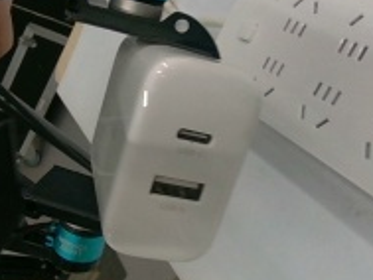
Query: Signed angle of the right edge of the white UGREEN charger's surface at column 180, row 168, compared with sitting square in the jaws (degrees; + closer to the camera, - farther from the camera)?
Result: -5
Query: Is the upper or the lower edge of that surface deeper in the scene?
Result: lower
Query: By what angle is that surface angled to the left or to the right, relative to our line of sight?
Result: right by 9 degrees
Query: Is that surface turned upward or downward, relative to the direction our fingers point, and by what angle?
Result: down by 4 degrees
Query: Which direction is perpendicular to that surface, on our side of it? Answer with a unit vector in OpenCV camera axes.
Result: [0.16, 0.42, -0.89]
